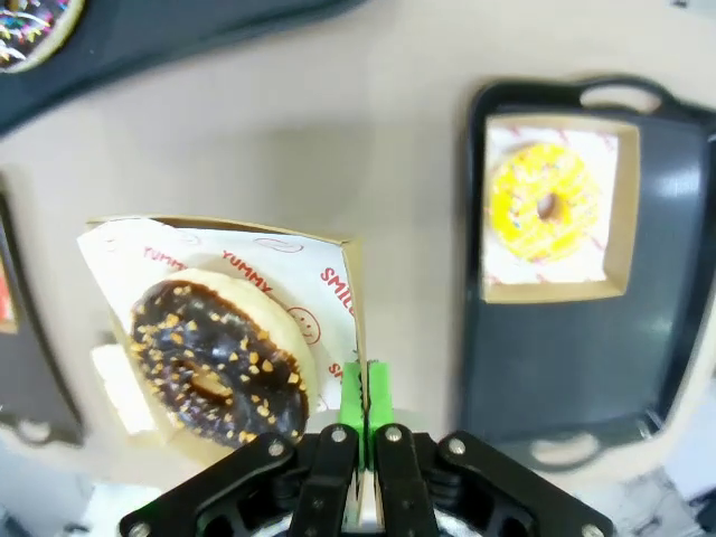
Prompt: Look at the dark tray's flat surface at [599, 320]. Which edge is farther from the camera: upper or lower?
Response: The lower edge

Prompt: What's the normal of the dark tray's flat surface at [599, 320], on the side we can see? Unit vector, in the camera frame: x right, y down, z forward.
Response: x=-0.04, y=0.35, z=-0.93

